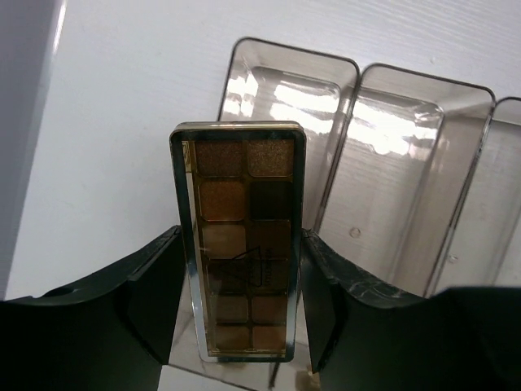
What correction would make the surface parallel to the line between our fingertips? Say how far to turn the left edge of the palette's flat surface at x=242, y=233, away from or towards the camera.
Turn it towards the camera by 1 degree

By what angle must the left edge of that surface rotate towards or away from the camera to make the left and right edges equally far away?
Turn it towards the camera by 4 degrees

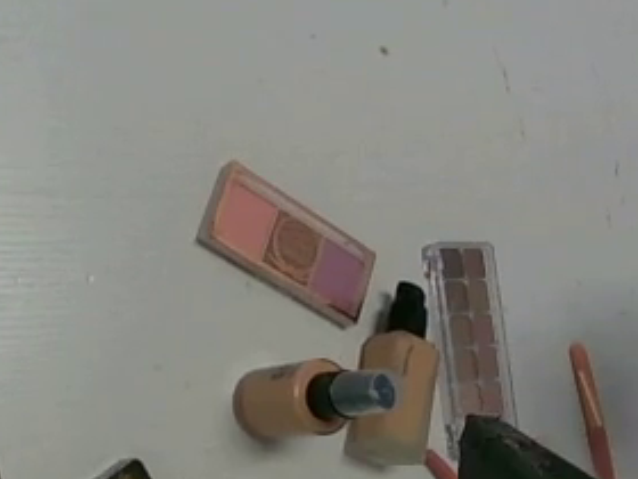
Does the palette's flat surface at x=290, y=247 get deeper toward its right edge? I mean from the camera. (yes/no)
Yes

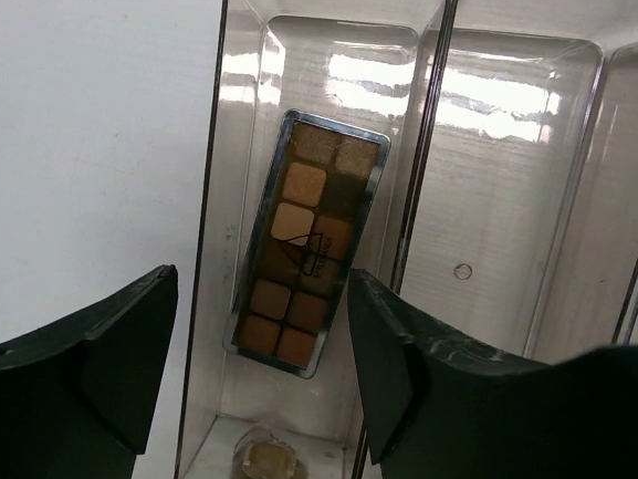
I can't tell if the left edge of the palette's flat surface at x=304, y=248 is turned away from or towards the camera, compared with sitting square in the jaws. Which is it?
Away from the camera

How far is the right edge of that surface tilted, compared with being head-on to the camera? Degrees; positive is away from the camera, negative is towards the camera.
-7

